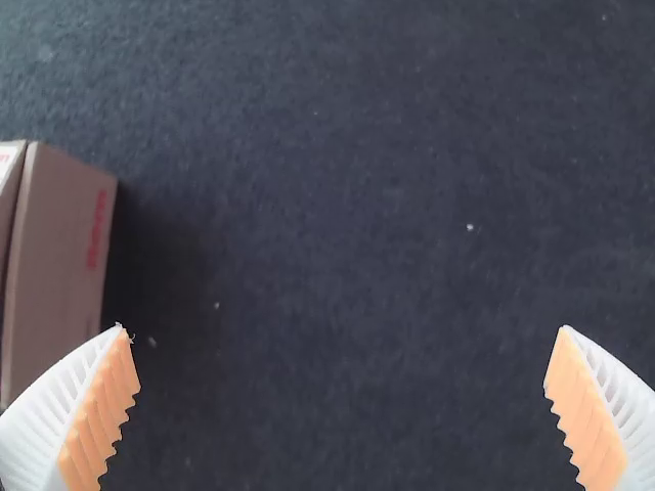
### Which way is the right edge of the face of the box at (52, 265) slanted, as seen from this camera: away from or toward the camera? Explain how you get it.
Normal (right, down, forward): x=0.99, y=0.09, z=-0.11
Result: away from the camera

